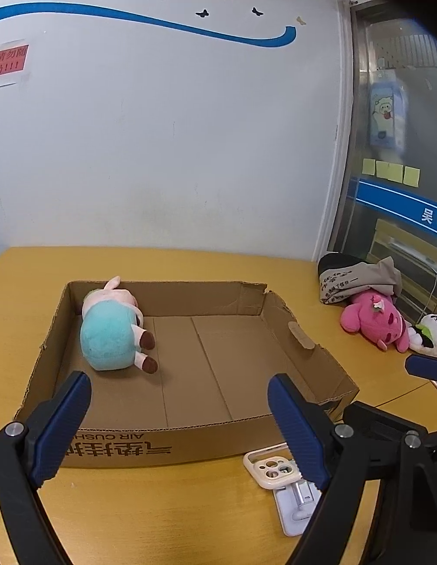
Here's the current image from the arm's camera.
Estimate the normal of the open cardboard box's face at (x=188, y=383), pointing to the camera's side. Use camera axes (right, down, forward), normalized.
(0.19, -0.89, -0.41)

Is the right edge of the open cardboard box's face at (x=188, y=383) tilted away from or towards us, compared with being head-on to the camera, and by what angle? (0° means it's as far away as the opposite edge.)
11° away

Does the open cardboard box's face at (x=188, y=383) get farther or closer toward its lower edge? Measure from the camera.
Closer

